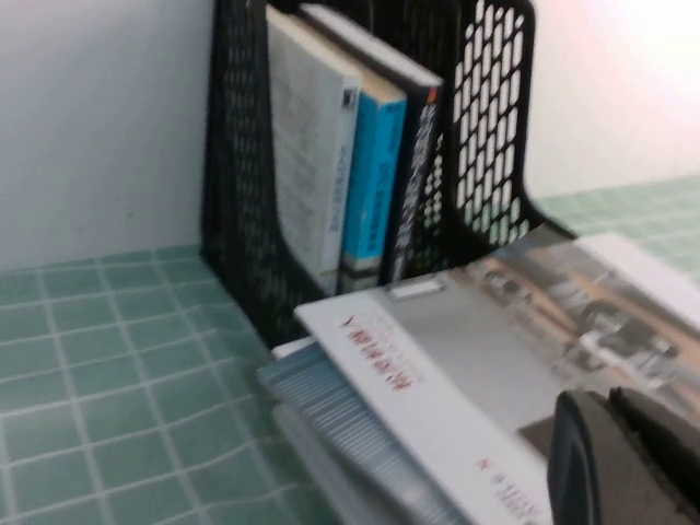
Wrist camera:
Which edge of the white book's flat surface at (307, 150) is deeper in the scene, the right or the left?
left
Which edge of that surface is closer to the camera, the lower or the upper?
upper
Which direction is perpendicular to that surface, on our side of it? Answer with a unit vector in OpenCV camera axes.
(-0.88, 0.14, -0.45)
